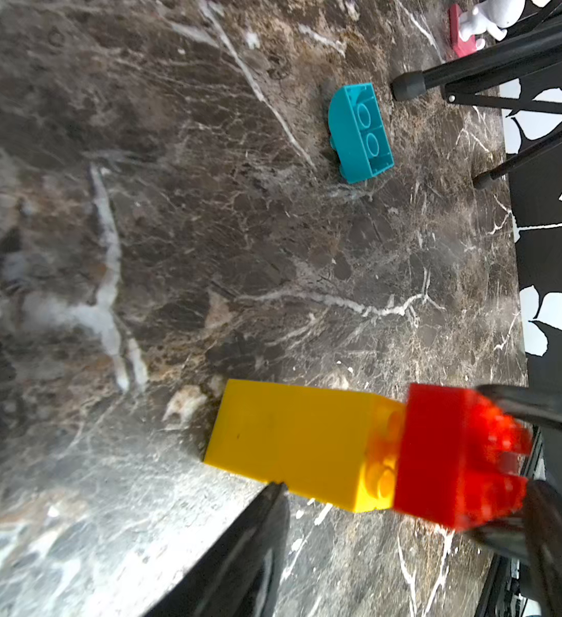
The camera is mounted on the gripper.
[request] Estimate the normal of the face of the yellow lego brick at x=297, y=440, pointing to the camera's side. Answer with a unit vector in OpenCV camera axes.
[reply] x=-0.72, y=-0.33, z=-0.60
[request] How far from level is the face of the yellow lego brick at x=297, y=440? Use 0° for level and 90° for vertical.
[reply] 90 deg
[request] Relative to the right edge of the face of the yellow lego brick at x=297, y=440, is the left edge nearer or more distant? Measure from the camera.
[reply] more distant
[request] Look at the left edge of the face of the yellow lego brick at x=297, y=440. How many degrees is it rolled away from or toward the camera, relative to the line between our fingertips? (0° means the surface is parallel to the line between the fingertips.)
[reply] 29 deg away
